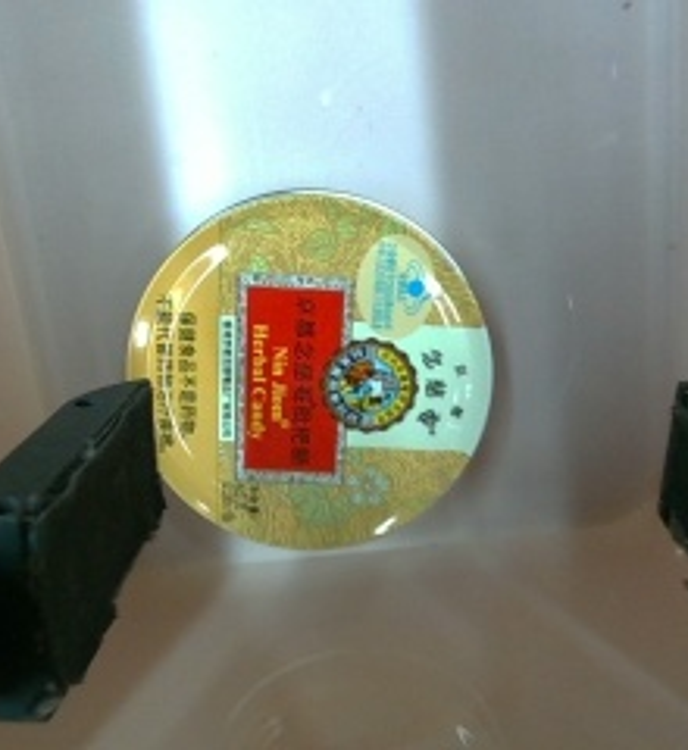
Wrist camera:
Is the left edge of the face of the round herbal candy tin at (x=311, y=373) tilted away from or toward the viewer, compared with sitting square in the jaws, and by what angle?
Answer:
0 deg
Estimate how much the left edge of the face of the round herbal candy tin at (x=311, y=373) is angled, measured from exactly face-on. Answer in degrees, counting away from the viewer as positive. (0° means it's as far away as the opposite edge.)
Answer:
3
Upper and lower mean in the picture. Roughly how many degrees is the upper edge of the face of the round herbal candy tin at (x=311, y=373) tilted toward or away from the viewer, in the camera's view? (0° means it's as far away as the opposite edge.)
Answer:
13 deg toward
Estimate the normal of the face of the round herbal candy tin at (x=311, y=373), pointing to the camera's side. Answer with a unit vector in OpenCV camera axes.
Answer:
[0.00, 0.23, -0.97]
